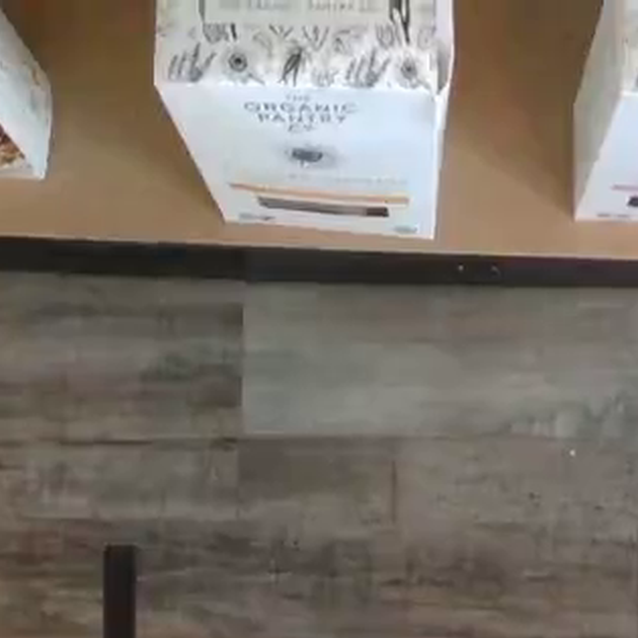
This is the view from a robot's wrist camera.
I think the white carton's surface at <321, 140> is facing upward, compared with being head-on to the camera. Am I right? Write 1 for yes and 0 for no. 0
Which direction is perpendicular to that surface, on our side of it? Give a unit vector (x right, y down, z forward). x=-0.06, y=0.96, z=-0.26
